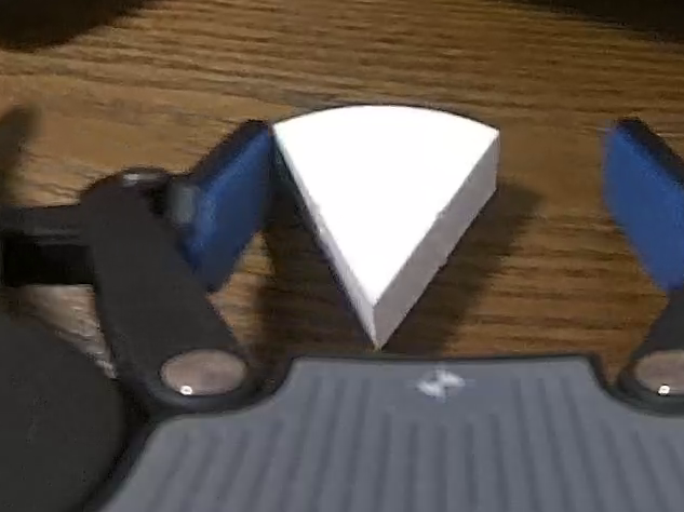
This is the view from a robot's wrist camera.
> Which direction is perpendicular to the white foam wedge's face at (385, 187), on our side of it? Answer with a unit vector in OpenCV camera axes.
[-0.10, -0.46, -0.88]
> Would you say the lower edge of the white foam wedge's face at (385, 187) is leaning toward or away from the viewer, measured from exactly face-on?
Toward
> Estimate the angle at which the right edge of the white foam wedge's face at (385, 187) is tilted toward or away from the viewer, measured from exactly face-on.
Toward by 3°
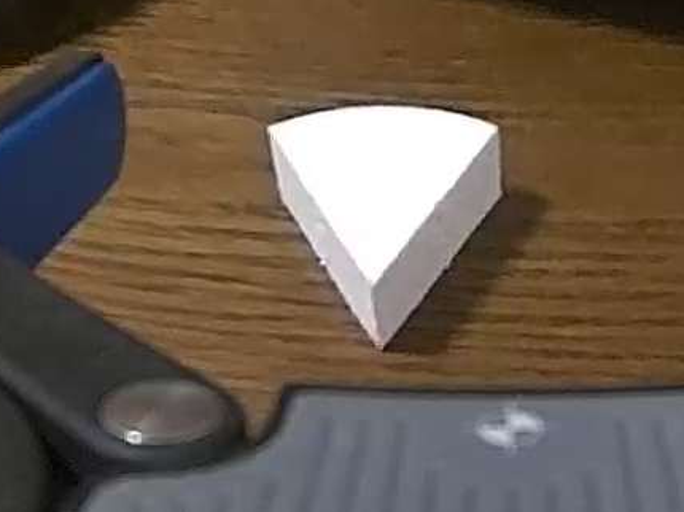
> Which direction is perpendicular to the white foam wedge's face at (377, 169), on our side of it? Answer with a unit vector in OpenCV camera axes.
[-0.11, -0.61, -0.79]
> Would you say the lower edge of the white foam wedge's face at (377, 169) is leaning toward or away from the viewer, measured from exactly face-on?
Toward
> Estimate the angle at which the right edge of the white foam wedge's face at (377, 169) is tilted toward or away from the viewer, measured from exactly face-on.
Toward by 7°
